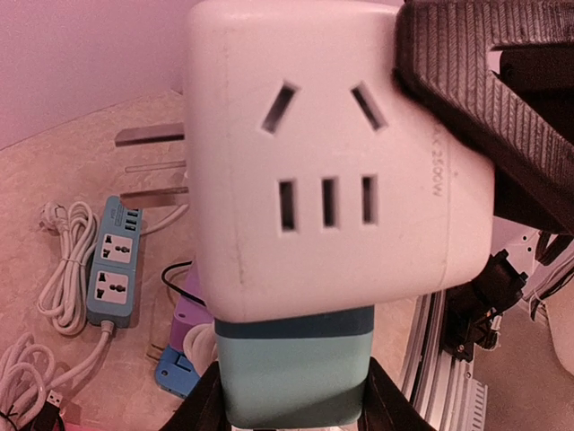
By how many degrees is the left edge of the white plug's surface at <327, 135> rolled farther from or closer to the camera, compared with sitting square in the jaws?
8° closer
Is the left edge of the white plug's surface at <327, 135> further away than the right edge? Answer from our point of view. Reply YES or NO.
NO
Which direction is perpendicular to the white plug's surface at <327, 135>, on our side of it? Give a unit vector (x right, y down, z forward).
(0.13, 0.20, -0.97)
